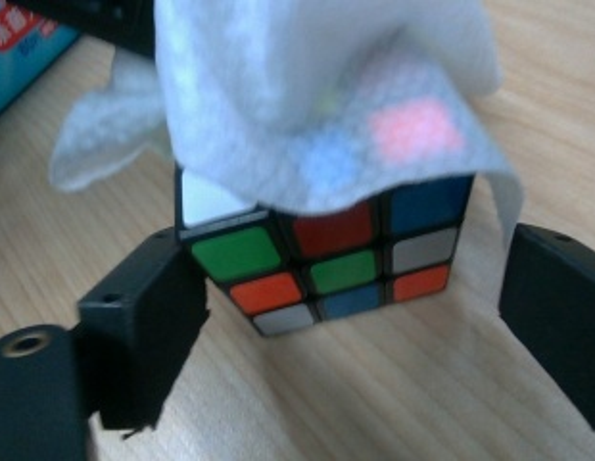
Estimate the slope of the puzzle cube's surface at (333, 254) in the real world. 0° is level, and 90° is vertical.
86 degrees

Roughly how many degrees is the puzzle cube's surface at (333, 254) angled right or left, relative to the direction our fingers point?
14 degrees right

